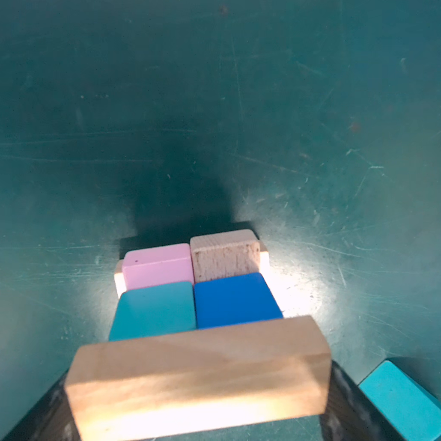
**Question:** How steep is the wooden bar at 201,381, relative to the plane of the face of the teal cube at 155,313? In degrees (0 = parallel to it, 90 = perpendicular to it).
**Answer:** 2°.

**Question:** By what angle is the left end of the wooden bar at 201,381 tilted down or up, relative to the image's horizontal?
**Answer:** 8° down.

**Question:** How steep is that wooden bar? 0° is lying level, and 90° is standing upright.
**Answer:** 0°.

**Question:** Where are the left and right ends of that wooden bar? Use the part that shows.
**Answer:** 63,400 and 333,363

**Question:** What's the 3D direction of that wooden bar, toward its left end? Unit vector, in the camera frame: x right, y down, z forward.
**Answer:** x=-0.99, y=0.10, z=-0.12

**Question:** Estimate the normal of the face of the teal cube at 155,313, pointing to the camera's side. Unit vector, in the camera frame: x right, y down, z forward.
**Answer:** x=-0.07, y=-0.89, z=-0.46

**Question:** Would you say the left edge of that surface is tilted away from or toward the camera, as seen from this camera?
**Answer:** Away.

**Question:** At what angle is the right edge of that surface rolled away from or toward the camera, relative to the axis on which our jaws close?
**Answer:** 6° toward.

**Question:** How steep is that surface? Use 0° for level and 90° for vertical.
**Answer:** 83°.

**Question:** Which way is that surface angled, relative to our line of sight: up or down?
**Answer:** Up.

